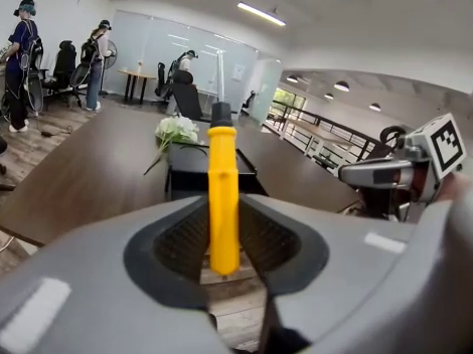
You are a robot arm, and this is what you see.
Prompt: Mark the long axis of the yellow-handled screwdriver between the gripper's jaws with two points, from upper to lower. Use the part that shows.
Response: <222, 102> and <224, 276>

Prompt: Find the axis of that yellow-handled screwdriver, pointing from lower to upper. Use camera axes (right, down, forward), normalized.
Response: x=-0.02, y=-1.00, z=-0.02

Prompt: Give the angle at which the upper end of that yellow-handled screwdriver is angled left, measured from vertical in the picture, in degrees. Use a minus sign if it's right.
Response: 1

